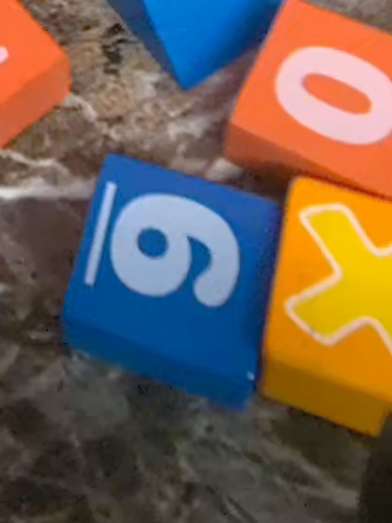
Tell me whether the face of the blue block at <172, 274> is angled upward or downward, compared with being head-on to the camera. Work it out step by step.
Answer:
Normal (right, down, forward): [0.06, -0.37, -0.93]
Result: upward
